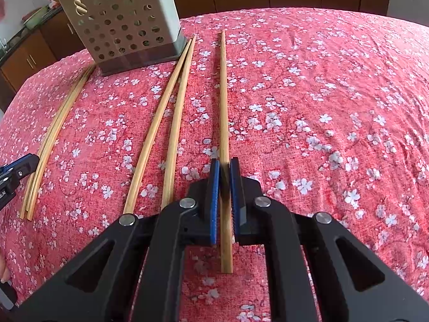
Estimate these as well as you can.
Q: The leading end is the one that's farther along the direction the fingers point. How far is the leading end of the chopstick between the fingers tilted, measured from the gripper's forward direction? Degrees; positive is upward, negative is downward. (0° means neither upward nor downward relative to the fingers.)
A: 35
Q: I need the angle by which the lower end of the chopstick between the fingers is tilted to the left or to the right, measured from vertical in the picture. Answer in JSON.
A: {"direction": "right", "degrees": 1}
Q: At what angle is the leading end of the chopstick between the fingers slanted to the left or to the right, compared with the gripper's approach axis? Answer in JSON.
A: {"direction": "left", "degrees": 1}
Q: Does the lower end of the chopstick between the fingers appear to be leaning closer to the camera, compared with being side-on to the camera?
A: yes
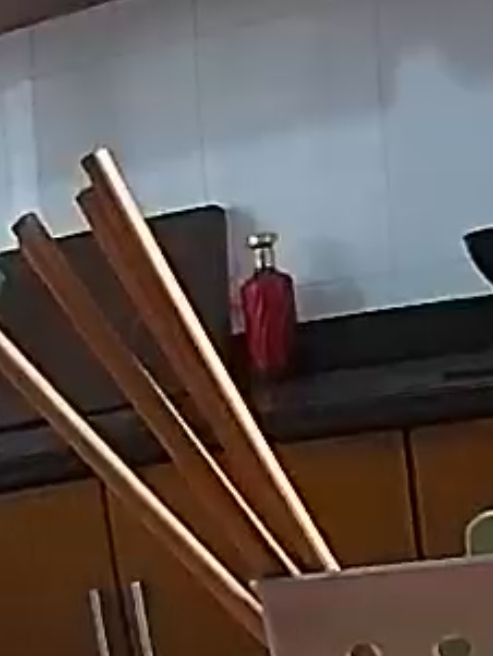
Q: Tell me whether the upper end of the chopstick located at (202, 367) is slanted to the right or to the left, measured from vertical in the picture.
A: left
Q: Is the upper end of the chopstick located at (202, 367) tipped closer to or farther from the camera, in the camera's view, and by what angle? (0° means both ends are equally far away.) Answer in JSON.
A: {"direction": "closer", "degrees": 10}
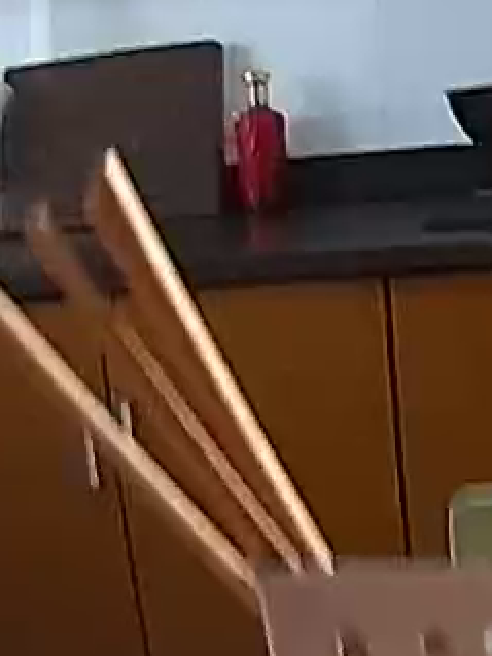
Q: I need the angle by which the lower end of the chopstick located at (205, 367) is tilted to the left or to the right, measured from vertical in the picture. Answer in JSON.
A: {"direction": "right", "degrees": 30}
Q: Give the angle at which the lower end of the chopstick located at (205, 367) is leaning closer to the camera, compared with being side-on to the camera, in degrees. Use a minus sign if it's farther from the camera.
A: -19
